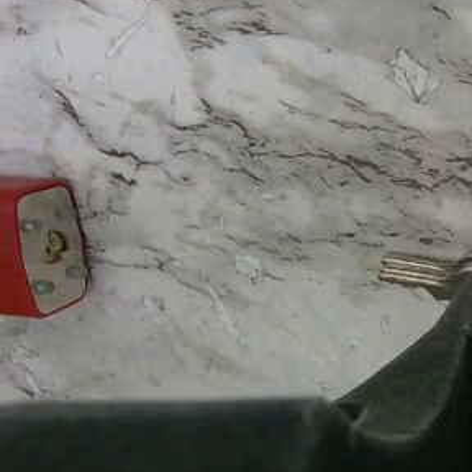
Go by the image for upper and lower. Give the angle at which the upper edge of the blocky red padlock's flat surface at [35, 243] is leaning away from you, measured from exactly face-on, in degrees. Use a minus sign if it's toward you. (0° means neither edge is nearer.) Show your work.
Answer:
Normal (right, down, forward): (0.86, 0.06, -0.51)
Result: -5
